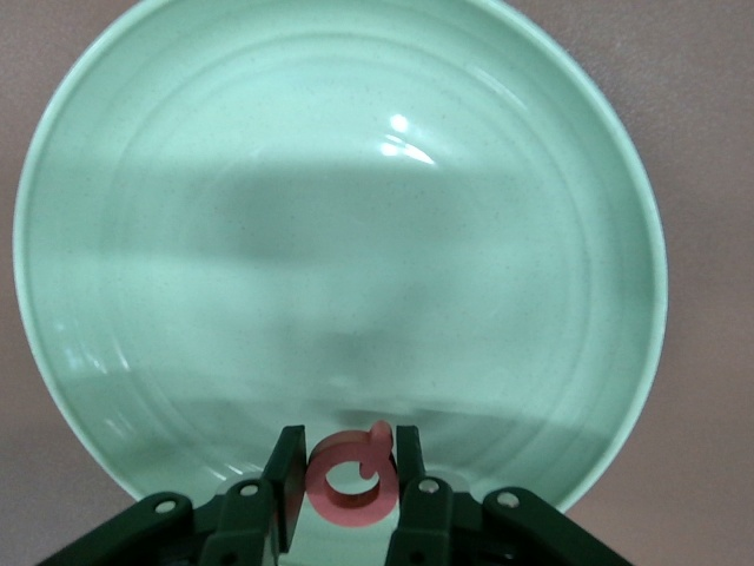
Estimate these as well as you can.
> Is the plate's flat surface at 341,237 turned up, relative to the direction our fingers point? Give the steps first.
Normal (right, down, forward): (-0.14, 0.27, -0.95)
Fingers: (0.00, -0.11, 0.99)
Result: no
